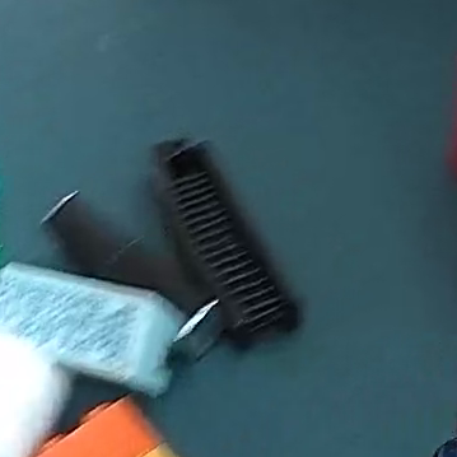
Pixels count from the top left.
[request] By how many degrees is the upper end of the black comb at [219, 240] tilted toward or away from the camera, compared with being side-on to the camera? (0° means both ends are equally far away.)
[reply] 46° away
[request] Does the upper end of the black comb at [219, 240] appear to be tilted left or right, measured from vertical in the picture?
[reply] left
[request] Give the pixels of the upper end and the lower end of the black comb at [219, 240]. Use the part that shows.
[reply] [167, 138] and [275, 340]
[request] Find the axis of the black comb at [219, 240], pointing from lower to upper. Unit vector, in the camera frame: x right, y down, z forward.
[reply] x=-0.35, y=-0.61, z=0.71
